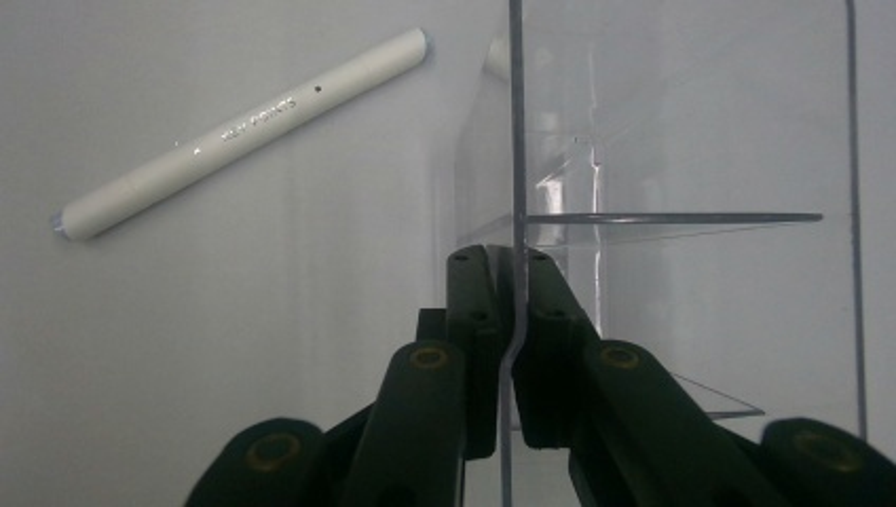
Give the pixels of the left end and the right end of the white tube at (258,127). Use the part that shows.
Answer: (59,233) and (427,39)
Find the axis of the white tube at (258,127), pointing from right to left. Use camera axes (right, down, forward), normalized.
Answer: (-0.84, 0.52, -0.16)
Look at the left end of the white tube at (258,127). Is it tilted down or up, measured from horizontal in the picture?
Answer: Down.
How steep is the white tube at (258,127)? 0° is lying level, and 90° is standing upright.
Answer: 1 degree.
